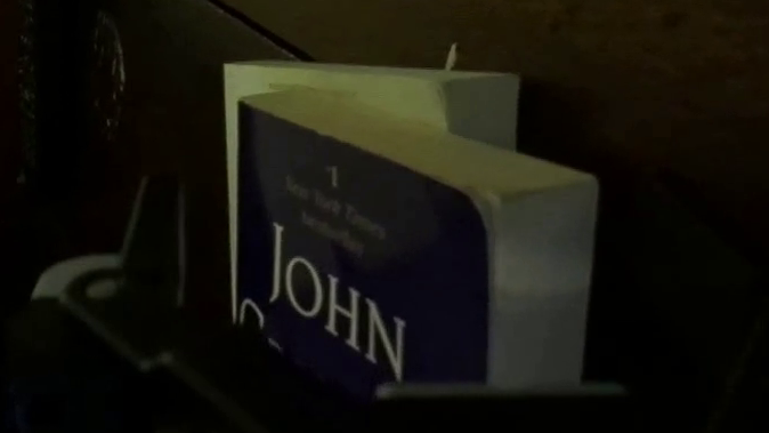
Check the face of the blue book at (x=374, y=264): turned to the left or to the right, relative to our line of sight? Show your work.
Normal (right, down, forward): (-0.78, 0.17, -0.61)
Result: to the left
